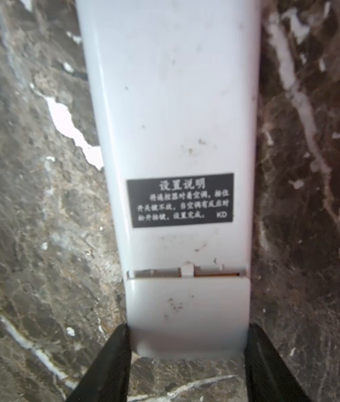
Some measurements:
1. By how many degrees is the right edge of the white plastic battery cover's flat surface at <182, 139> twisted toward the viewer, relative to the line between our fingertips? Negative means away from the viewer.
-2
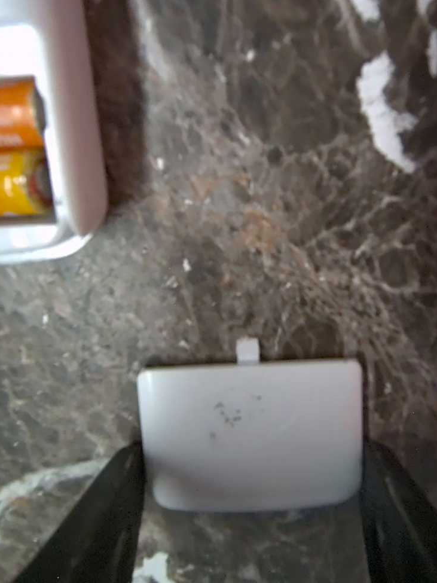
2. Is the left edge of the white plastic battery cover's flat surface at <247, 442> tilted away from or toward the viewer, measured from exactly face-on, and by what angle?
0 deg.
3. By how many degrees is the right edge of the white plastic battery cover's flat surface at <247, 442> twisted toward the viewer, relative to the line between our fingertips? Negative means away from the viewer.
1
